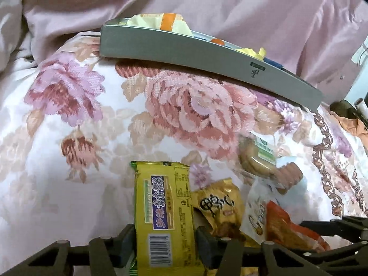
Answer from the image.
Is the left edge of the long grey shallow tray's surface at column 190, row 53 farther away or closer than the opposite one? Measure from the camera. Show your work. Normal (right, down, forward): x=0.16, y=0.73, z=-0.66
Result: Closer
